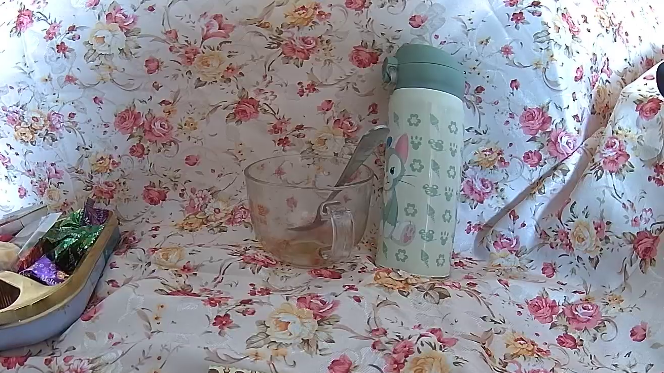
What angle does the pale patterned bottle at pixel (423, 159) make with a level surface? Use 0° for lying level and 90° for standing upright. 72 degrees.
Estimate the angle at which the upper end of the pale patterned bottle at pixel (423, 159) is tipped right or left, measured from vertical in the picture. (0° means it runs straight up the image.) 2 degrees right.
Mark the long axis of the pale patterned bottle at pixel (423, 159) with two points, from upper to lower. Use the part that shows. (422, 44) and (414, 274)
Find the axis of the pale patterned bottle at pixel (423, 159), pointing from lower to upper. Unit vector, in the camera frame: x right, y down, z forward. (0.05, -1.00, 0.00)
